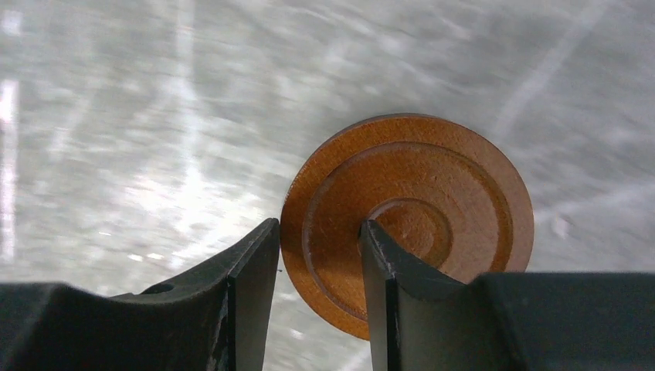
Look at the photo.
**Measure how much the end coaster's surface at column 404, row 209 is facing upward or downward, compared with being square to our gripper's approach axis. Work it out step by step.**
Normal (right, down, forward): [-0.07, 0.28, -0.96]
Fingers: [0.02, -0.77, 0.64]
Result: Up by 34°.

